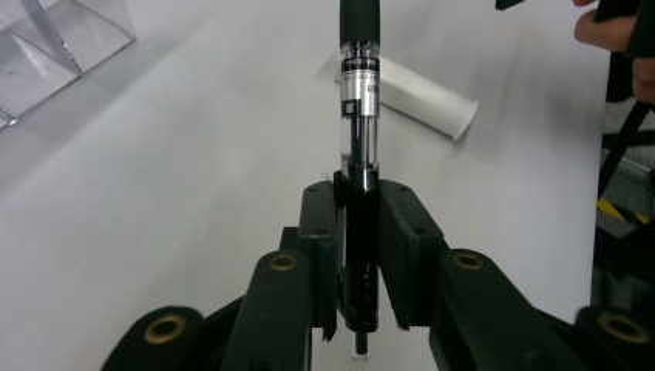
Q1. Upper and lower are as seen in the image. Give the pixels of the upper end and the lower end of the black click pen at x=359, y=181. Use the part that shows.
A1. x=360, y=0 and x=358, y=359

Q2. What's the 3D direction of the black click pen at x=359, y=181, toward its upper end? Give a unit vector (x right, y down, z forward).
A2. [-0.01, -0.99, -0.17]

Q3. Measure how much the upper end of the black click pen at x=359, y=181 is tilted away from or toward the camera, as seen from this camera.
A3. toward by 12 degrees

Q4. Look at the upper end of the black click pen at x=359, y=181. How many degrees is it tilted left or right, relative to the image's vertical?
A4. 0 degrees

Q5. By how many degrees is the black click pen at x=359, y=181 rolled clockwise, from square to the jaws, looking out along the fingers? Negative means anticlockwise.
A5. -1

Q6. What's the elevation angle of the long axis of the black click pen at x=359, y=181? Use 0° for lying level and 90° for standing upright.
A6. 37 degrees

